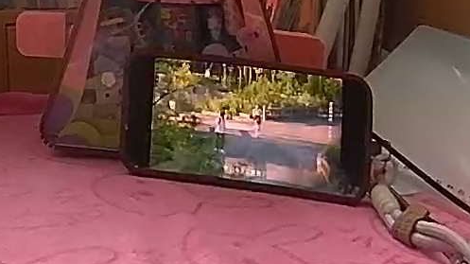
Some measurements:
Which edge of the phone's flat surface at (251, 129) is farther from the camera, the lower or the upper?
The upper edge
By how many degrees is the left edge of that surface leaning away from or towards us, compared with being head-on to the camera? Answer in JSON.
{"direction": "towards", "degrees": 3}
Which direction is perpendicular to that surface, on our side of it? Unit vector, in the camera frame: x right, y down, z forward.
[0.02, -0.14, -0.99]
